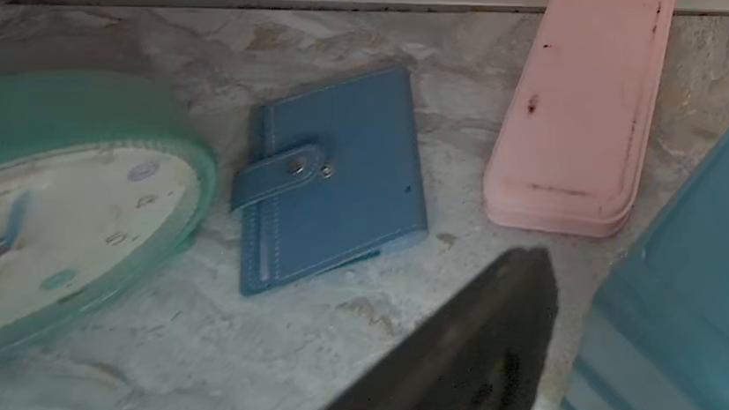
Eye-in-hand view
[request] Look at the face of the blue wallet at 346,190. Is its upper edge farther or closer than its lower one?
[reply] Farther
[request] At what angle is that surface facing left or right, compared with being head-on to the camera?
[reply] 18° left
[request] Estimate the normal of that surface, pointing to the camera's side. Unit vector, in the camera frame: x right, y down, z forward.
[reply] x=-0.28, y=-0.35, z=-0.89
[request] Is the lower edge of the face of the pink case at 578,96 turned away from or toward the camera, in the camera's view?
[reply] Toward
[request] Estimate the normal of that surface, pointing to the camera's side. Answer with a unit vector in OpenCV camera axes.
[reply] x=-0.17, y=-0.38, z=-0.91
